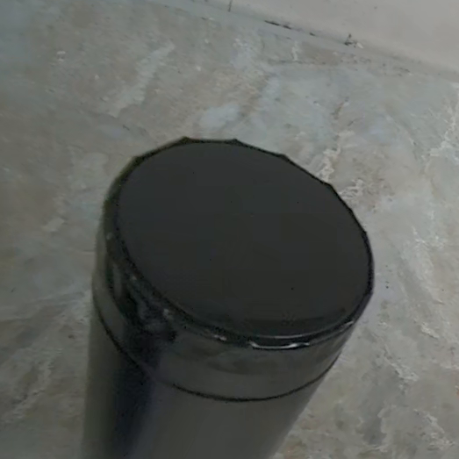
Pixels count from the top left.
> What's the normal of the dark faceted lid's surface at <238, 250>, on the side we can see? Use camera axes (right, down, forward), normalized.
x=0.19, y=-0.49, z=-0.85
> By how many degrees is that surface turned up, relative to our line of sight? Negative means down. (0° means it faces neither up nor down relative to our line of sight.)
29
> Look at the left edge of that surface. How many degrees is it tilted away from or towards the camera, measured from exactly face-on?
13 degrees towards the camera
